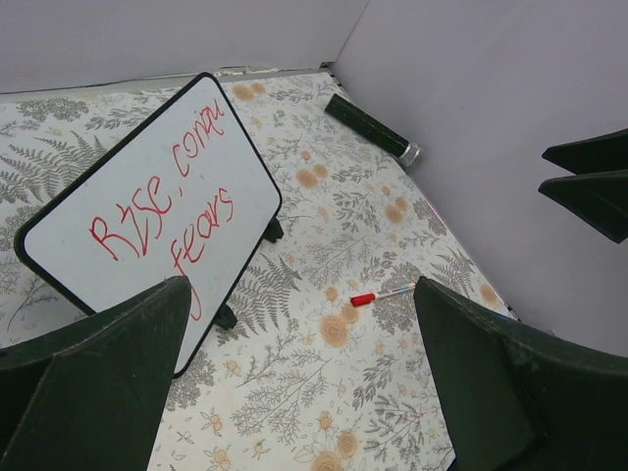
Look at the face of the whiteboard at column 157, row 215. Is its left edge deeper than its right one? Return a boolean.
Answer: False
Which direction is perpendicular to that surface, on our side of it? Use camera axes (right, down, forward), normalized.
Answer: x=0.86, y=-0.05, z=-0.51
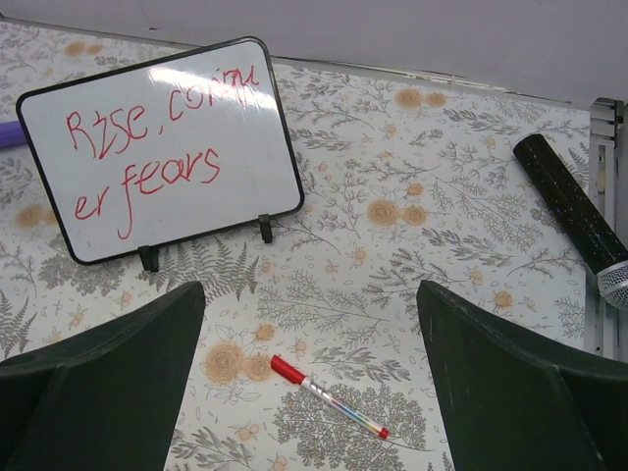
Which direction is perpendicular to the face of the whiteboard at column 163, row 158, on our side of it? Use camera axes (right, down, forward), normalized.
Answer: x=0.05, y=0.18, z=-0.98
